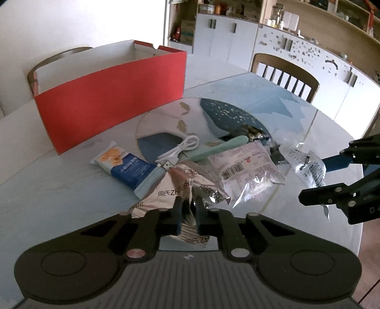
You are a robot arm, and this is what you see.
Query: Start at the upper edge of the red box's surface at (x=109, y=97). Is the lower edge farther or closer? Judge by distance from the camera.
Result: Farther.
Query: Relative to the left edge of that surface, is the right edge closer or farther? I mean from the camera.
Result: Farther.
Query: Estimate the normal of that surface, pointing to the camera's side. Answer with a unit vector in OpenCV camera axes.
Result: [0.70, 0.58, -0.41]
